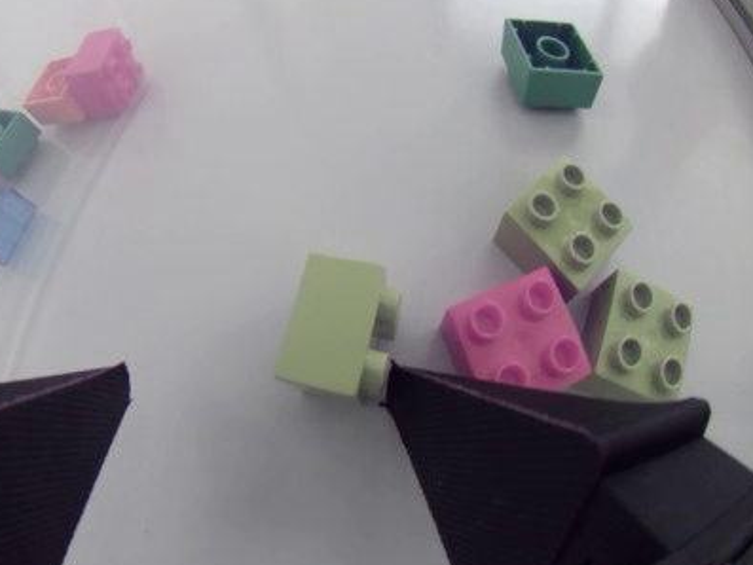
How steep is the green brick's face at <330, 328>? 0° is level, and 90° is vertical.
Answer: 3 degrees
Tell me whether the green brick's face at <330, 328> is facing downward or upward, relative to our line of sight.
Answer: upward
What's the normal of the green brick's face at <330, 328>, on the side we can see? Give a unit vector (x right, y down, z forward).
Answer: [0.01, -0.31, -0.95]
